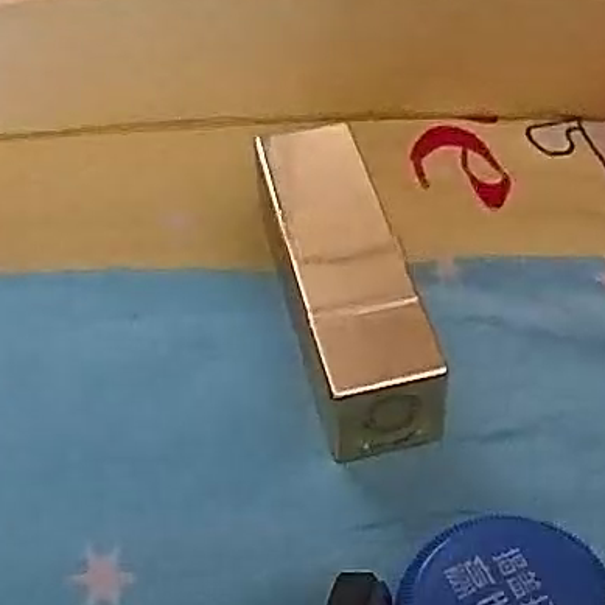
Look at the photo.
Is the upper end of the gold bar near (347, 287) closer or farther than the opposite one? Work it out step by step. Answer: Ends: upper (296, 125); lower (402, 449)
Axis, lower to upper (right, down, forward): x=-0.22, y=-0.75, z=0.62
Result: Farther
